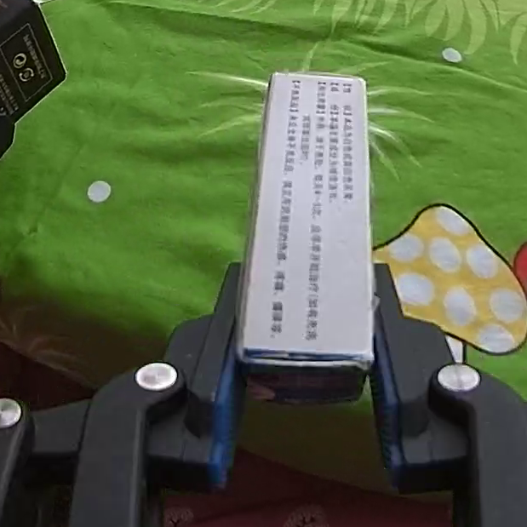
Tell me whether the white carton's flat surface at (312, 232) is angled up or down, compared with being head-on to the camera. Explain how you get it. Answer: Normal (right, down, forward): (-0.02, -0.45, -0.89)
Result: up
